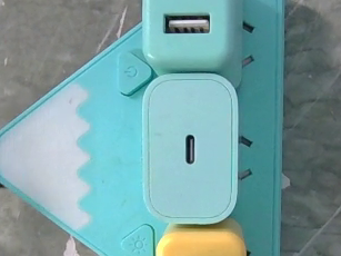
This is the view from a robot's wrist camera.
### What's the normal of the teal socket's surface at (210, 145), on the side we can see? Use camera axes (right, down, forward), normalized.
(-0.18, -0.11, -0.98)

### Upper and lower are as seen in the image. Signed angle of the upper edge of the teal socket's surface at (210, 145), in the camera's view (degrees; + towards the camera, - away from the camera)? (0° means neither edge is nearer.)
-4

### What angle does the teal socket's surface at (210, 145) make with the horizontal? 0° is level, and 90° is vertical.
27°

